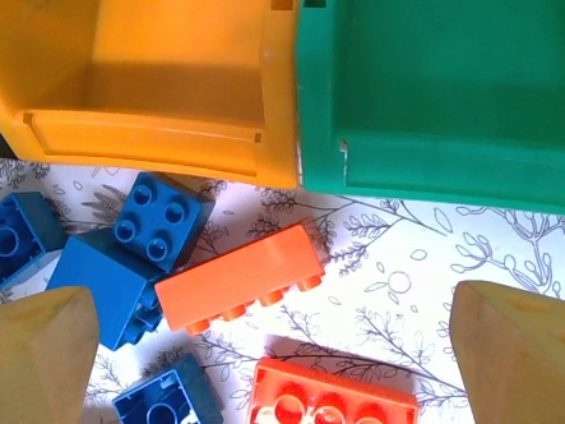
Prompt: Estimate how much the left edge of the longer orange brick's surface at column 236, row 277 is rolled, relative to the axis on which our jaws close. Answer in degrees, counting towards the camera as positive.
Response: -11

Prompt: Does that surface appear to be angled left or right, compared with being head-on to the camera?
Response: left

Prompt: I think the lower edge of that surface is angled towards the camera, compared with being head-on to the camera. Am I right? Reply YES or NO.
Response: NO

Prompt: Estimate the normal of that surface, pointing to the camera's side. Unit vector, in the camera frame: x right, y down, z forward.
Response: (-0.17, 0.11, -0.98)

